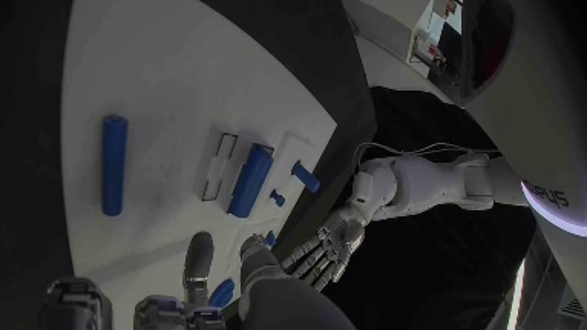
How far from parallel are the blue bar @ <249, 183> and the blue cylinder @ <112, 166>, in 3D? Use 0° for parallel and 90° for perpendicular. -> 2°
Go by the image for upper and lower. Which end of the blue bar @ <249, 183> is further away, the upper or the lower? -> lower
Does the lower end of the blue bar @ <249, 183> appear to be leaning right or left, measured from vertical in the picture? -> left
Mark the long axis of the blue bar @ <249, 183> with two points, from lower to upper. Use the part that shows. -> <236, 217> and <263, 148>
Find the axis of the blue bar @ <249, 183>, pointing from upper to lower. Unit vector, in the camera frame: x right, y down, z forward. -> x=-0.50, y=0.85, z=0.18
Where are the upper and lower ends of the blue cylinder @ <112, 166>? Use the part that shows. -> <116, 116> and <111, 215>
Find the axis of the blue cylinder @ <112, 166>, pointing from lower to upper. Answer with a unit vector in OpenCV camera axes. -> x=0.48, y=-0.86, z=-0.19
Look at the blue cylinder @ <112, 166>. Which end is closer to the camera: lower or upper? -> upper
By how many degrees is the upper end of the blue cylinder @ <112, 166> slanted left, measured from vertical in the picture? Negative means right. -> -3
